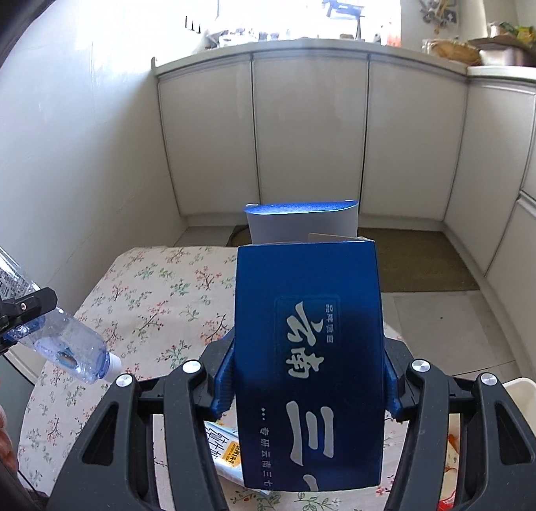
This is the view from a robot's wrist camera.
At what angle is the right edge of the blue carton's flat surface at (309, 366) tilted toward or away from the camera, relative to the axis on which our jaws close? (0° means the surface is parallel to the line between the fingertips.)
5 deg toward the camera

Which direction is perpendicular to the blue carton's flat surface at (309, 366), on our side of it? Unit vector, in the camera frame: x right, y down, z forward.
(-0.23, -0.36, -0.90)

